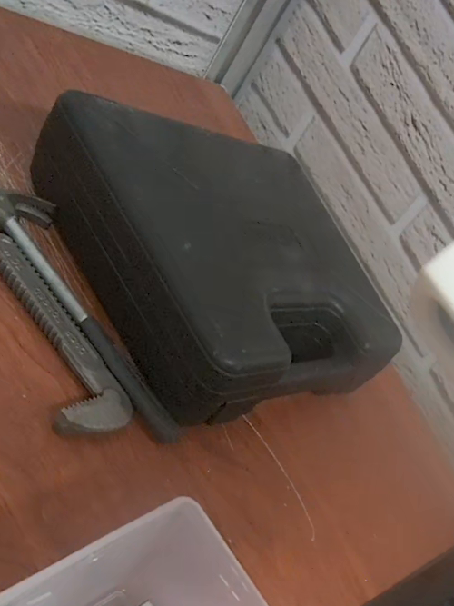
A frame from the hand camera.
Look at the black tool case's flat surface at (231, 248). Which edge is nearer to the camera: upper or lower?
lower
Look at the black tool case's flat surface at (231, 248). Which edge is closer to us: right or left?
left
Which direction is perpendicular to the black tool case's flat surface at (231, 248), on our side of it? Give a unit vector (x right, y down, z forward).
[0.56, -0.63, -0.54]
